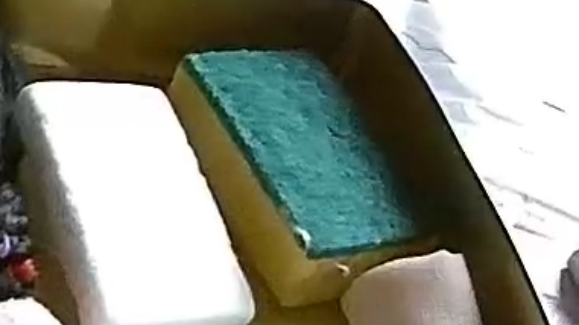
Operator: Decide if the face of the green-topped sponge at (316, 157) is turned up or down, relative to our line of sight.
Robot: up
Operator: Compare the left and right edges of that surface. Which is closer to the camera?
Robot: left
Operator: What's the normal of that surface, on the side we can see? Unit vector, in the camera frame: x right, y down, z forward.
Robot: (0.42, -0.71, -0.56)
